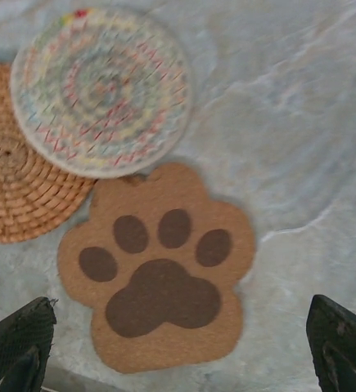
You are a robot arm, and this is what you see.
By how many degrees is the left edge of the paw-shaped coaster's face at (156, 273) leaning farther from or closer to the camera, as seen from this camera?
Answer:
farther by 3 deg
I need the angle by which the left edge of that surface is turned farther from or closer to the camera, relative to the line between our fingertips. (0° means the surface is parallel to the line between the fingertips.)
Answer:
closer by 1 deg
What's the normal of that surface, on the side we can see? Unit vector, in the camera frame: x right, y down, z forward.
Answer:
[0.01, -0.09, -1.00]
